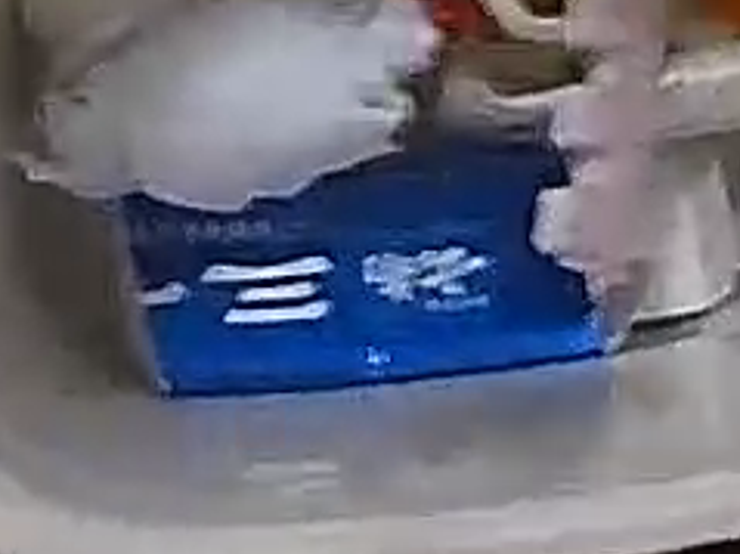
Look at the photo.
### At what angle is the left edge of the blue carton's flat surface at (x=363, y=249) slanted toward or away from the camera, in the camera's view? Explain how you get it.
Normal (right, down, forward): x=0.12, y=-0.12, z=-0.98
Result: 7 degrees toward

